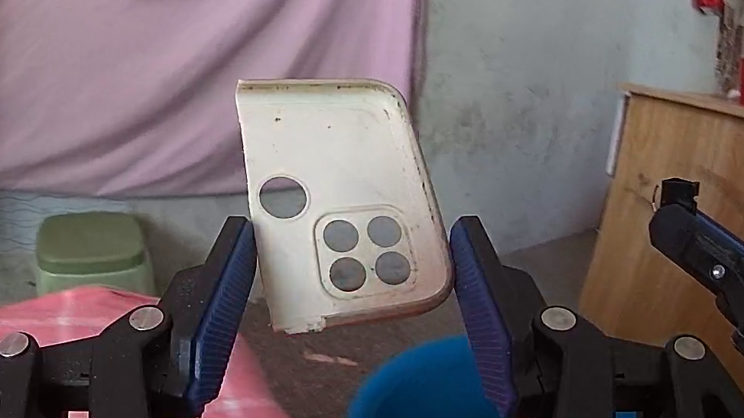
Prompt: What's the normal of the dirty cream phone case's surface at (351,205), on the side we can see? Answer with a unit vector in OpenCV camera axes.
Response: [0.09, -0.34, -0.94]

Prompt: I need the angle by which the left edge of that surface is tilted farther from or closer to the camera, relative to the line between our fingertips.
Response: 2 degrees closer

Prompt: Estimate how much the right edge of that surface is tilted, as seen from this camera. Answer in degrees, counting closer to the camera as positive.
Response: -3

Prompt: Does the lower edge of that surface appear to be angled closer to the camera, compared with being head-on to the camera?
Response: Yes

